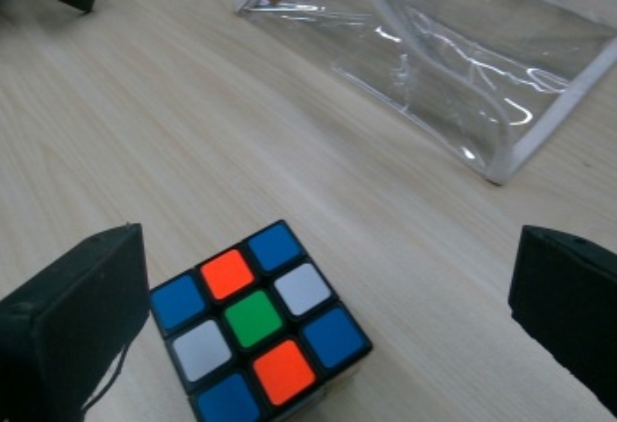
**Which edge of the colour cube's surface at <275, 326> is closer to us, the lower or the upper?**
The lower edge.

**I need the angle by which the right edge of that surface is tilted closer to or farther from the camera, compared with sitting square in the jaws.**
Closer to the camera by 4°.

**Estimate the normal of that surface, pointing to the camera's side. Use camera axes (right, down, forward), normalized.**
(-0.02, -0.52, -0.85)

